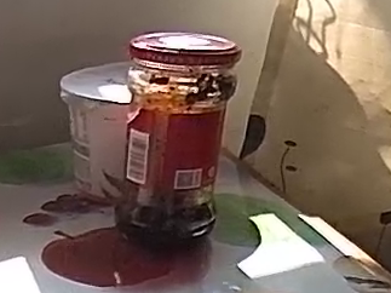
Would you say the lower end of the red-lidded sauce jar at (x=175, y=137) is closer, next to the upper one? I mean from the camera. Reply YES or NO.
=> NO
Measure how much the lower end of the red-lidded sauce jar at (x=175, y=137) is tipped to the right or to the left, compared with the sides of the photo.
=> 8° left
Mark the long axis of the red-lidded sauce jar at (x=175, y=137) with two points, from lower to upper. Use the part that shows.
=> (x=163, y=244) and (x=191, y=33)
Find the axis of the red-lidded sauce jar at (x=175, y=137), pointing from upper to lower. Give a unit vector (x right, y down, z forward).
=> (-0.11, 0.94, 0.31)
